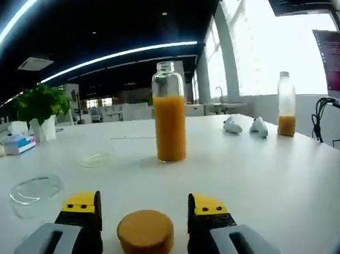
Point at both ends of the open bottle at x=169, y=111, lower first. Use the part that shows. x=172, y=162 and x=164, y=61
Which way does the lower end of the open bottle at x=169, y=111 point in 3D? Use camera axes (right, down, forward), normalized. [0.07, 0.99, 0.15]
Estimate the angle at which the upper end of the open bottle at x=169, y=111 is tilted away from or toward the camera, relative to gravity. away by 1°
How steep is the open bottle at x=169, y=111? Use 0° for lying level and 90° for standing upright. 89°
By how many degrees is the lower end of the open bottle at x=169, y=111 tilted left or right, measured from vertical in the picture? right by 5°
